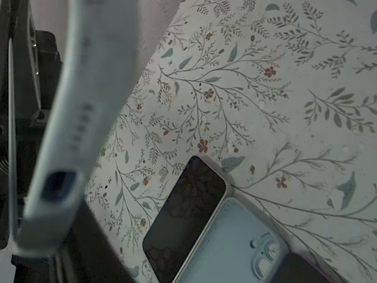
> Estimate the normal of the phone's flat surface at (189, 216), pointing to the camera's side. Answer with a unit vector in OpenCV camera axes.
x=-0.70, y=-0.34, z=-0.62
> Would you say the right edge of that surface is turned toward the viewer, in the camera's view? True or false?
true
